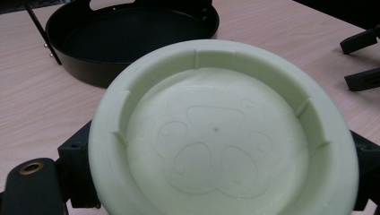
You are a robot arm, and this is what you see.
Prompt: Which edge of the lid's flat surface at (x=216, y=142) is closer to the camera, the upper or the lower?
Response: Lower.

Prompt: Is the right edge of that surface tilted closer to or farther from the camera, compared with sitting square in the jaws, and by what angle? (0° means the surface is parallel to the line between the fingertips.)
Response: 1° farther.

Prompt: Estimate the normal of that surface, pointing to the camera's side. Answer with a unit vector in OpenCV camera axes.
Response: [0.02, -0.54, -0.84]

